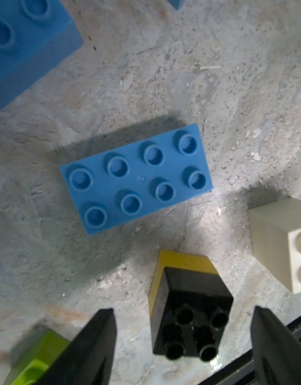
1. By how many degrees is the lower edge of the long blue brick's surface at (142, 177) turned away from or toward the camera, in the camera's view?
7° away
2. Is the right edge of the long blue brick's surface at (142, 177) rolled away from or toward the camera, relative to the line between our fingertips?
Away
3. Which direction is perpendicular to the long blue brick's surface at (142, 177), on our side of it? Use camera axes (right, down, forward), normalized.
(0.06, 0.18, -0.98)
